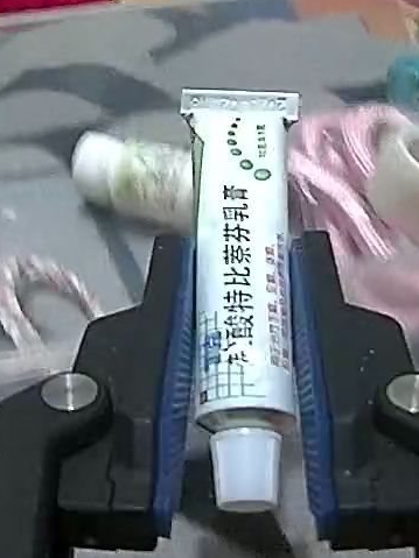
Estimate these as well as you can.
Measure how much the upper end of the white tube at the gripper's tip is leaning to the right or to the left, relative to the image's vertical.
To the left by 1°
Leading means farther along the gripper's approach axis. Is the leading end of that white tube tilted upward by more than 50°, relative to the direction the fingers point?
No
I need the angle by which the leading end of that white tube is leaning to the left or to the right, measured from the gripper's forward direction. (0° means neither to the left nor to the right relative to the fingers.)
To the left by 1°
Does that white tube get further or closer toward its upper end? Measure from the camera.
Further
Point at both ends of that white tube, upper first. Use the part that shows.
[238, 90] and [247, 514]
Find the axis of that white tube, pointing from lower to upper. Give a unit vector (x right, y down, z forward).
(0.01, -0.88, 0.48)
